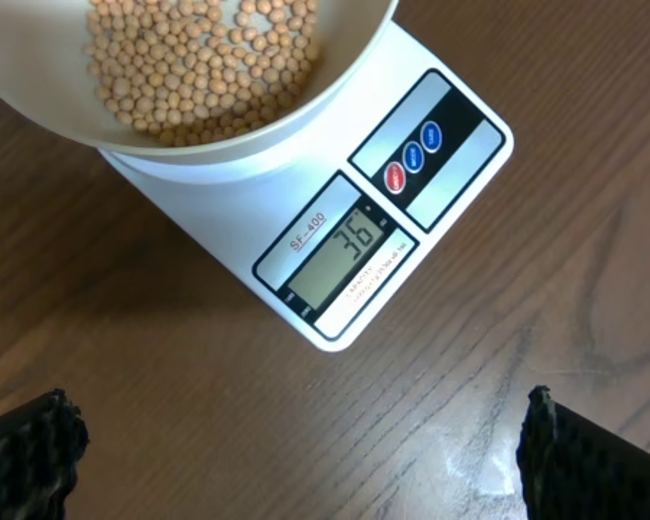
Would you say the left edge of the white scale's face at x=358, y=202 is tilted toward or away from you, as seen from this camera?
toward

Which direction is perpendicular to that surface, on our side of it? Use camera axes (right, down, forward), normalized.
[0.13, -0.04, -0.99]

